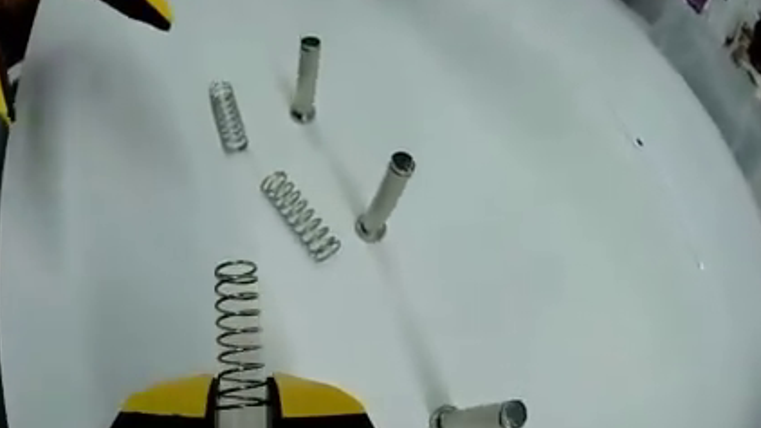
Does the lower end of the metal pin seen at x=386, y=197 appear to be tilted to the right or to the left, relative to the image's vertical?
Left.
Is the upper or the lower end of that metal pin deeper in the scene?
Lower.
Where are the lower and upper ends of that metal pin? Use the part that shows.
x=364, y=240 and x=407, y=153
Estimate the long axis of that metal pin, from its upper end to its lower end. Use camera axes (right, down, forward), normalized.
x=-0.28, y=0.51, z=0.81
